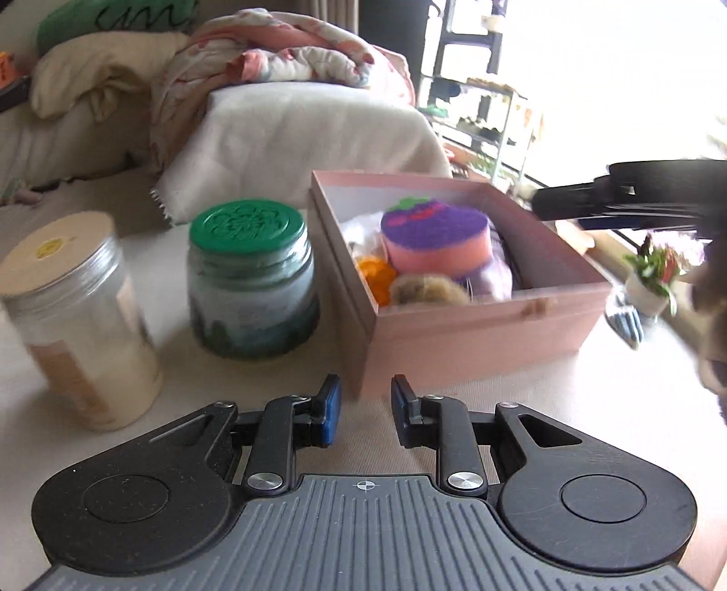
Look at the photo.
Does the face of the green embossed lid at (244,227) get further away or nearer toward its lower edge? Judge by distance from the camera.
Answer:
nearer
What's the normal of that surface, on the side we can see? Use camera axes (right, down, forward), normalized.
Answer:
[0.13, -0.76, -0.64]
